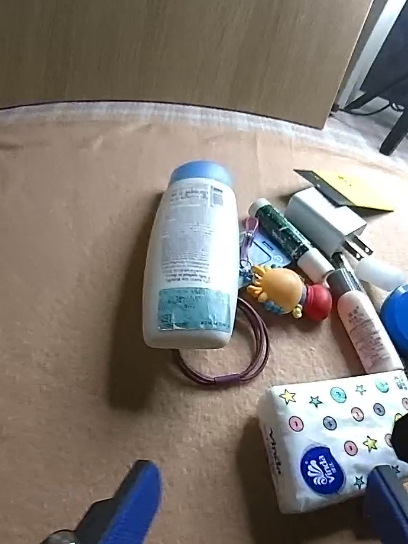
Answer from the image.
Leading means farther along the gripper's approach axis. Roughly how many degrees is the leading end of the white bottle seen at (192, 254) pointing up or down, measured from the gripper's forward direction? 47° up.
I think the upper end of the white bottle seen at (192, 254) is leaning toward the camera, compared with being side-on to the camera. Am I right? No.
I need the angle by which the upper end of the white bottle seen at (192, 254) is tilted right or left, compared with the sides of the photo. 3° right.
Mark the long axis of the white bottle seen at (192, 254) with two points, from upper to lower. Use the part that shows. (199, 160) and (188, 349)
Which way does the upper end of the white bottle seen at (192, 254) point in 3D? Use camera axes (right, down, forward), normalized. x=0.01, y=-0.73, z=0.68
